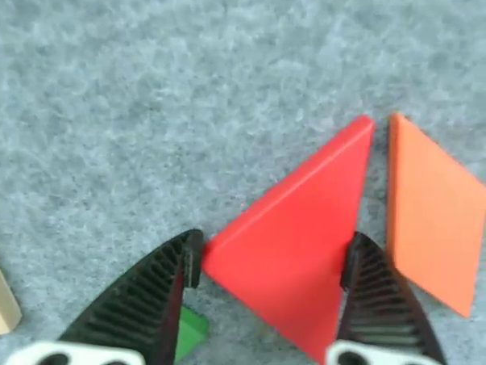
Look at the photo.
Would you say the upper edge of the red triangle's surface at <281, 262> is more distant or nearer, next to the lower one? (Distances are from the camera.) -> Nearer.
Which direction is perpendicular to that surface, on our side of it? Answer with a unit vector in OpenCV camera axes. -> [-0.01, 0.51, -0.86]
